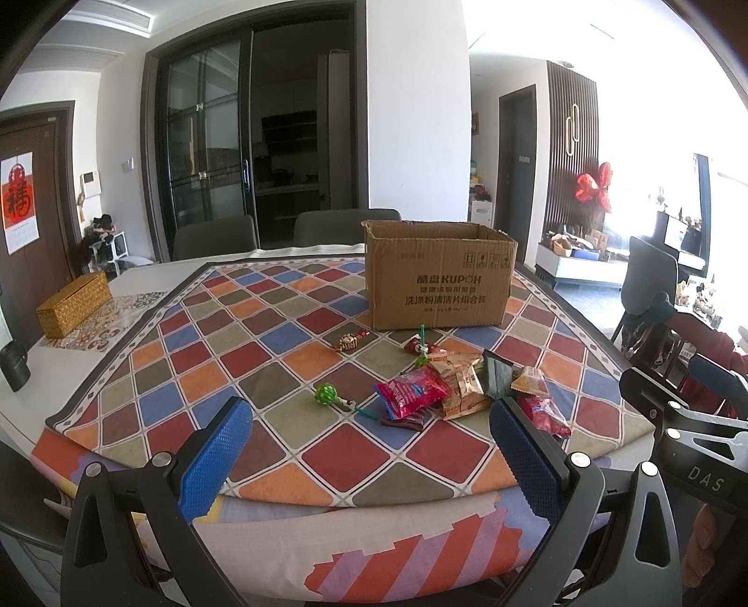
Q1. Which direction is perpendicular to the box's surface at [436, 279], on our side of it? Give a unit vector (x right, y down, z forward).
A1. x=0.06, y=0.46, z=-0.88

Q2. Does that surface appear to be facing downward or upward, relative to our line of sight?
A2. down

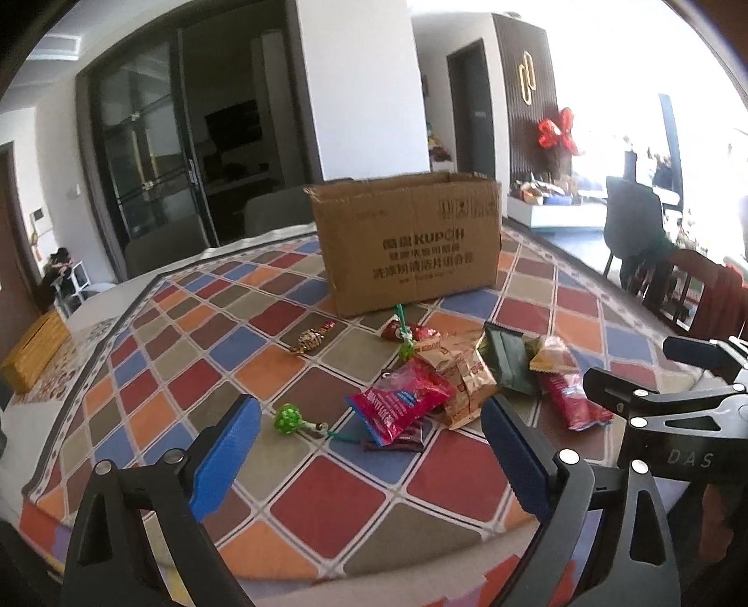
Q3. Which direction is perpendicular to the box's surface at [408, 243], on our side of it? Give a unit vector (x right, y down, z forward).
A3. x=0.21, y=0.51, z=-0.83

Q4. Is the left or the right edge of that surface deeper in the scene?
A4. right

